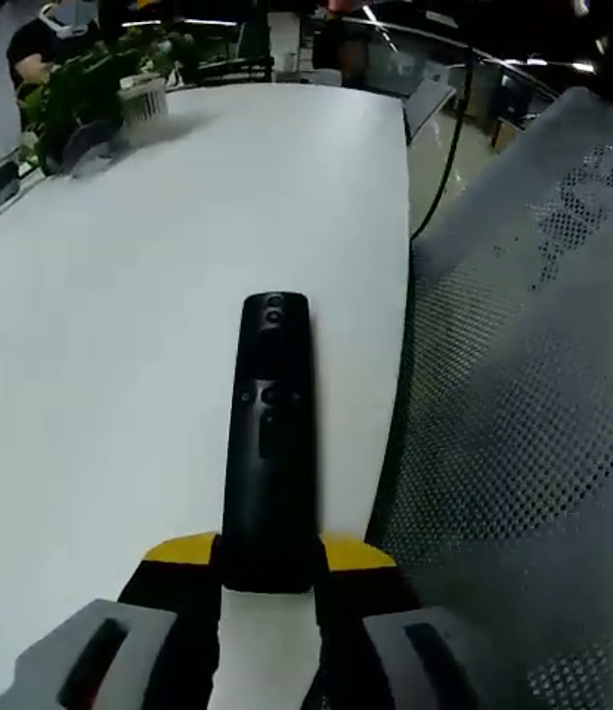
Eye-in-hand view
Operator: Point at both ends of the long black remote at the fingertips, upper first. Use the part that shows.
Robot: 278,292 and 266,592
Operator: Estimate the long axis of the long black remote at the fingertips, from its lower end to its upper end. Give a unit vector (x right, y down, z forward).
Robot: x=-0.01, y=-0.86, z=0.51
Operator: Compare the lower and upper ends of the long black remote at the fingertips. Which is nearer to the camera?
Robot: The lower end.
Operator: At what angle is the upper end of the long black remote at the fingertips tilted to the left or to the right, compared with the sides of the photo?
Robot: To the right by 2 deg.
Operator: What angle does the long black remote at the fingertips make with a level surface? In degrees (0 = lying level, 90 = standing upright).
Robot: 3 deg.
